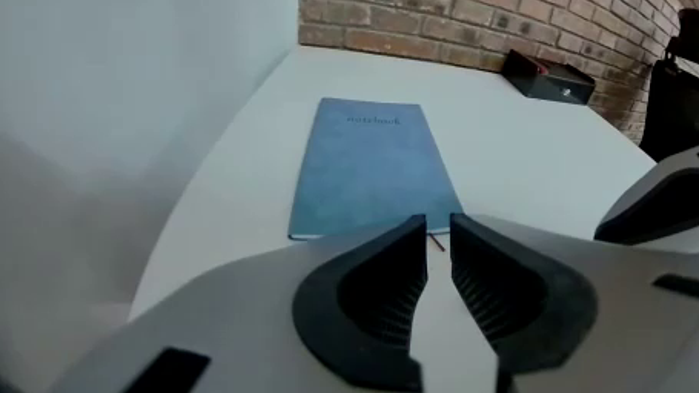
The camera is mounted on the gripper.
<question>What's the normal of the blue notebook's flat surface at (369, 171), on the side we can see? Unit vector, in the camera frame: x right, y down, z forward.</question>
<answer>x=0.00, y=-0.60, z=-0.80</answer>
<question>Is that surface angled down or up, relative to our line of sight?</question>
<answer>Up.</answer>
